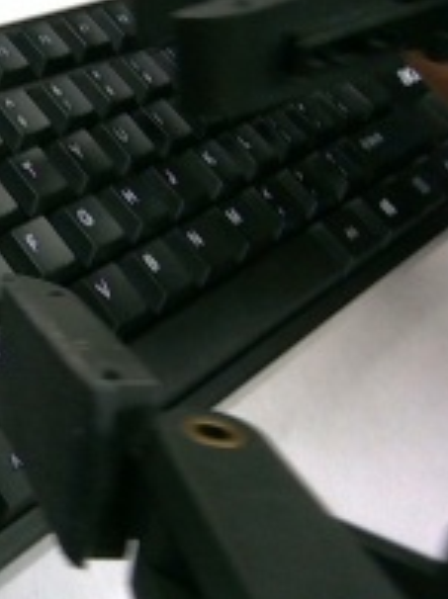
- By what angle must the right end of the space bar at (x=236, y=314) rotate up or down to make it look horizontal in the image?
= turn it 37° down
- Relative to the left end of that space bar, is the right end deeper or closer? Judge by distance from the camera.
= deeper
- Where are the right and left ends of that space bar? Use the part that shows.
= (x=336, y=240) and (x=147, y=381)
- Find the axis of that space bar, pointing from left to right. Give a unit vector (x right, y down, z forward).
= x=0.50, y=-0.40, z=0.77
